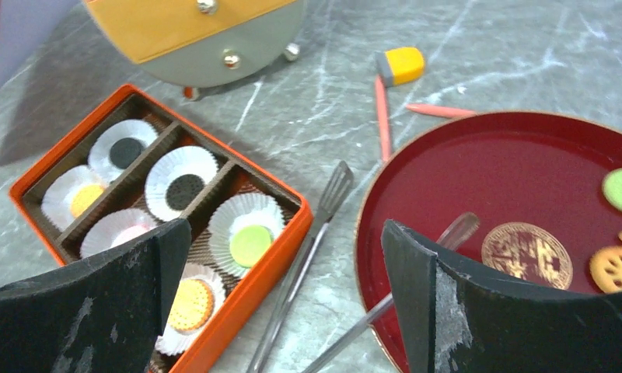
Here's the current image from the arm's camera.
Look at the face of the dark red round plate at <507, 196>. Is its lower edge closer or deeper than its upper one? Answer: Closer.
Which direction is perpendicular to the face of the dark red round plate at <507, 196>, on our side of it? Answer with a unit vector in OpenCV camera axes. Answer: (-0.17, -0.45, -0.88)
